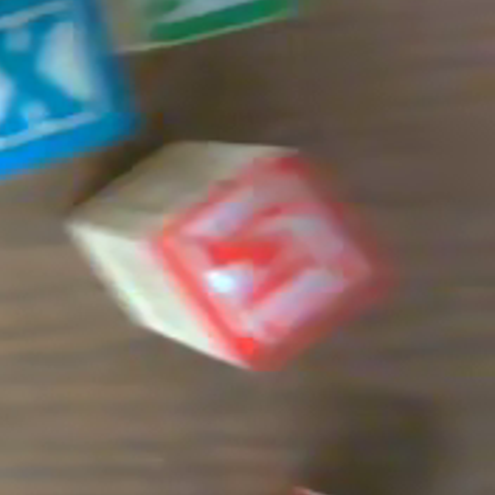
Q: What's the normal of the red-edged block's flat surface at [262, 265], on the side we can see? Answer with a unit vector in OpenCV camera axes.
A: [0.55, 0.16, -0.82]
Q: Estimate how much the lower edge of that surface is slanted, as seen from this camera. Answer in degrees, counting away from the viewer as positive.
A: 12
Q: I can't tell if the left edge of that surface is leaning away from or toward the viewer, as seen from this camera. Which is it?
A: Toward the viewer
